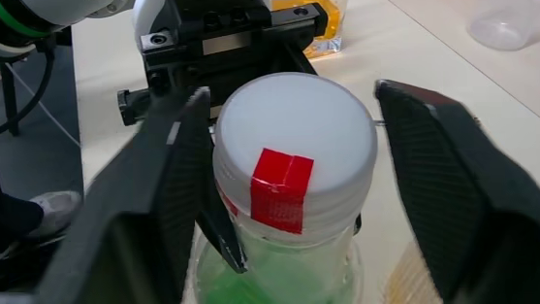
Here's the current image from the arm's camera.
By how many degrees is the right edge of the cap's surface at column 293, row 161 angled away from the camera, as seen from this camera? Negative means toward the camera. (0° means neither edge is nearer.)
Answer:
4
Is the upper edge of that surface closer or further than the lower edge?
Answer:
further
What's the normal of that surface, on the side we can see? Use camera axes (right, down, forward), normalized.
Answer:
x=0.01, y=-0.64, z=-0.77
